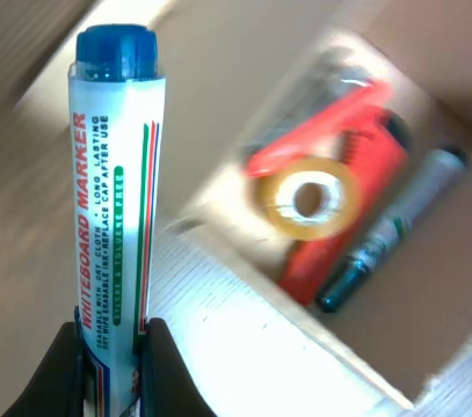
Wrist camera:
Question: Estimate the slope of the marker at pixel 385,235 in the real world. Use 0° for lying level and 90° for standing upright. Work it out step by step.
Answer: Ends: lower 321,309; upper 461,149
Axis, upper to lower (right, down, forward): x=-0.62, y=0.77, z=-0.17
Up: x=0.29, y=0.02, z=-0.96
Result: 0 degrees.

